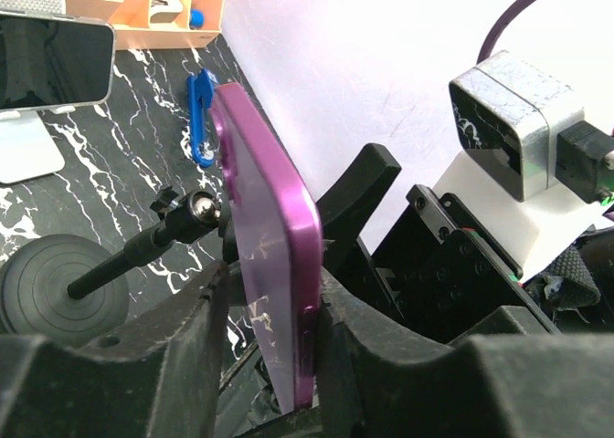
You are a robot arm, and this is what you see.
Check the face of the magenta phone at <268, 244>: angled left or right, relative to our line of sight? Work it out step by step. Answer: Normal (right, down, forward): (-0.90, 0.26, -0.34)
Result: Left
